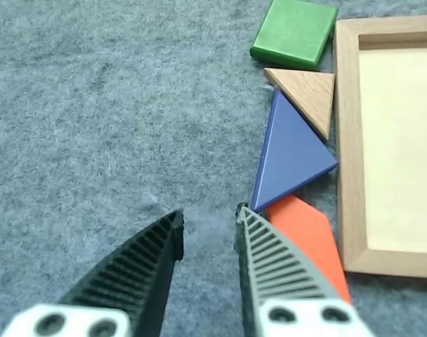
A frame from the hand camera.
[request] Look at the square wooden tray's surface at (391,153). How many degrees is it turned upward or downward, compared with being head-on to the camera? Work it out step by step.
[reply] Normal (right, down, forward): x=-0.14, y=-0.24, z=-0.96
Result: 17° upward
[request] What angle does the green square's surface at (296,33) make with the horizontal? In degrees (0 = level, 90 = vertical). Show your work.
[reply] Normal (right, down, forward): x=-0.16, y=-0.25, z=-0.95
Up: x=-0.17, y=-0.25, z=-0.95
Result: 0°
